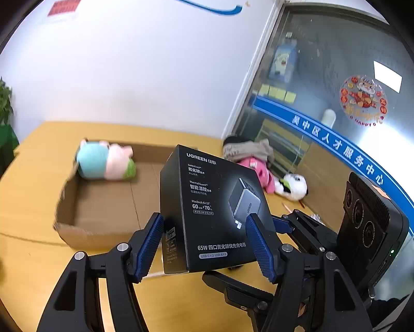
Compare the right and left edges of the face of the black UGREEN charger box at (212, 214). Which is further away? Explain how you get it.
Normal (right, down, forward): x=0.56, y=-0.48, z=-0.68
Result: the right edge
